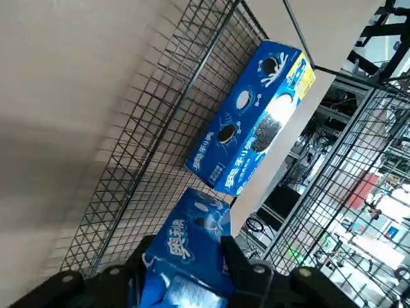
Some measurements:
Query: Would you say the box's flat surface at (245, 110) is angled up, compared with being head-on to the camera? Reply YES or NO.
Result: YES
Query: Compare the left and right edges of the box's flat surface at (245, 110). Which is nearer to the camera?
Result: Right.
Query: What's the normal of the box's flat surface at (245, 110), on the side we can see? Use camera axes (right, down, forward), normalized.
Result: [-0.52, -0.22, -0.83]
